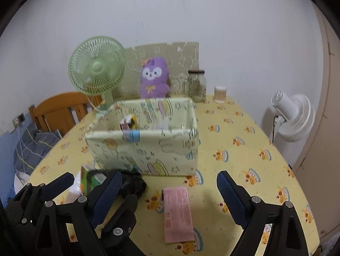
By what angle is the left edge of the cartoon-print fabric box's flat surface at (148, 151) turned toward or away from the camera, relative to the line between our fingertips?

4° away from the camera

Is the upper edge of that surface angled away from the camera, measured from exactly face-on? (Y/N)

N

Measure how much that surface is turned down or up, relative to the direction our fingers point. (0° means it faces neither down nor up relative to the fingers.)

19° down

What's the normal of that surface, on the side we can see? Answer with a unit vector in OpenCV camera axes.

x=-0.06, y=0.51, z=-0.86

